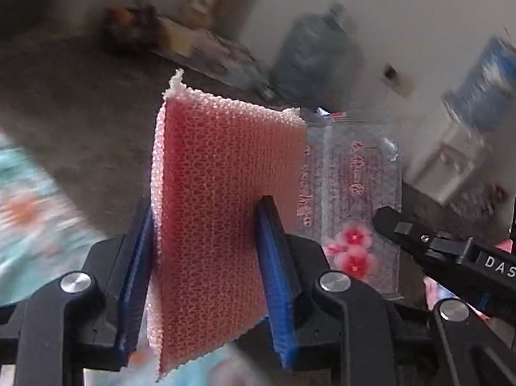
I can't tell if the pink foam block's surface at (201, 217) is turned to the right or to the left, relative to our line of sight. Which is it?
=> right
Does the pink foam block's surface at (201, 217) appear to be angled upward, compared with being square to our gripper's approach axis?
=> yes
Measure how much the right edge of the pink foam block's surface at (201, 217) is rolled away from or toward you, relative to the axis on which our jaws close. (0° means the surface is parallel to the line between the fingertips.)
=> 39 degrees away
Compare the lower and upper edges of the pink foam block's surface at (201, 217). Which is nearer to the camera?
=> upper
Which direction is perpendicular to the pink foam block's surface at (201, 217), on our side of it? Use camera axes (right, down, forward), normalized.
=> x=0.73, y=0.08, z=-0.68
